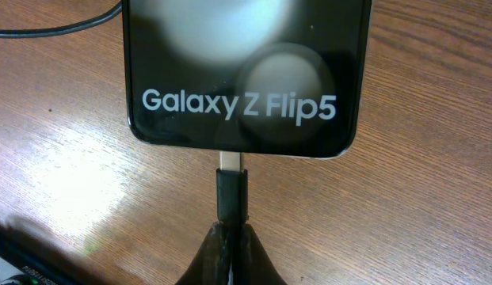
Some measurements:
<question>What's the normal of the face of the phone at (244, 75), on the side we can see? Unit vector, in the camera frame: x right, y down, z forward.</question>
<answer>[-0.10, 0.18, -0.98]</answer>
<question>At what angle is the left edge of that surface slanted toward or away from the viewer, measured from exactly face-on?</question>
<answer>Away by 6°</answer>
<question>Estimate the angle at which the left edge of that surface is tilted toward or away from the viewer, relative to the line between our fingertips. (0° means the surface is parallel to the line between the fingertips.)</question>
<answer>Away by 8°</answer>
